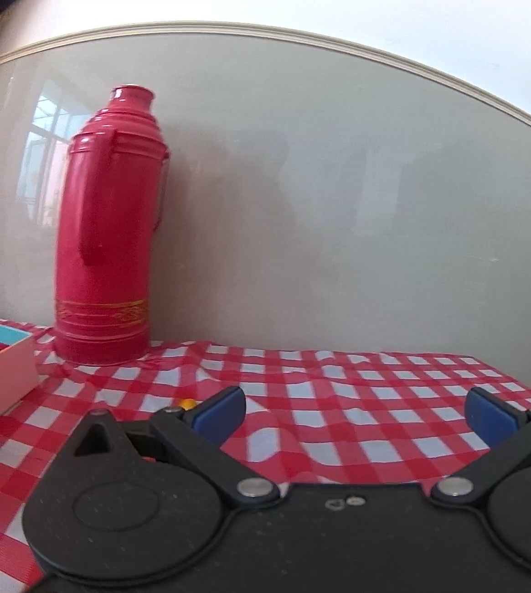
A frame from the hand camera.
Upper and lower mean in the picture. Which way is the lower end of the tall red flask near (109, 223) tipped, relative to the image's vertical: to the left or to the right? to the left
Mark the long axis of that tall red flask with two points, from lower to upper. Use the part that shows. (102, 364) and (144, 87)
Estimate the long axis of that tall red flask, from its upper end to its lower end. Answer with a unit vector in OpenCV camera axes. (-0.16, 0.97, 0.18)
